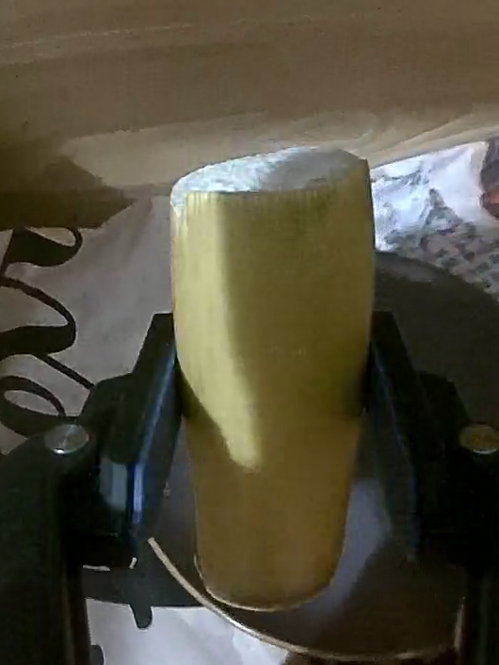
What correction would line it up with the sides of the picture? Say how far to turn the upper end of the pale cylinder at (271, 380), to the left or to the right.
turn it 2 deg left

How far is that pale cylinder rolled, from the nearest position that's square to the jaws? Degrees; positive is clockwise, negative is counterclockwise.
1

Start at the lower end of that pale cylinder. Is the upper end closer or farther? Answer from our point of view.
closer

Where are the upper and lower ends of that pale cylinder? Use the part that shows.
(279, 149) and (264, 609)

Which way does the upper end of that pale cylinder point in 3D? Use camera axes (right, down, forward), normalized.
(0.02, -0.93, -0.38)

